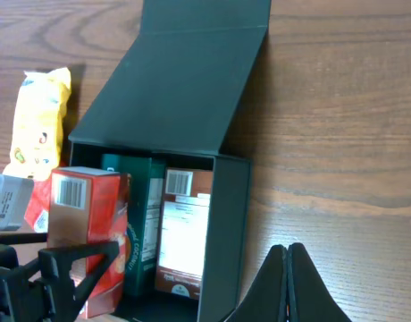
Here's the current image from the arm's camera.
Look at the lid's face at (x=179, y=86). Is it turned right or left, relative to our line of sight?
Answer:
left
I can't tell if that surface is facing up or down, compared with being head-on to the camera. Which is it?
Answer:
up
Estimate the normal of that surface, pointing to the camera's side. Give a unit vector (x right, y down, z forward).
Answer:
(-0.44, -0.49, -0.75)
